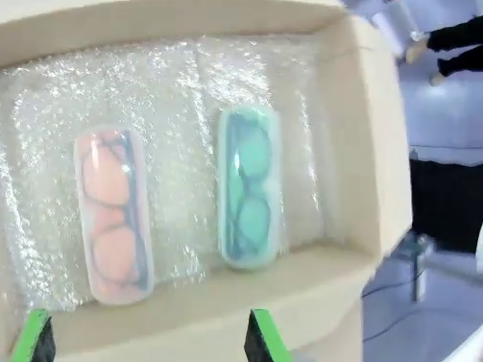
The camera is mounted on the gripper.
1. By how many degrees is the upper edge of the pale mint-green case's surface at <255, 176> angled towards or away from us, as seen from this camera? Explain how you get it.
Normal (right, down, forward): [0.41, 0.01, -0.91]
Result: 0°
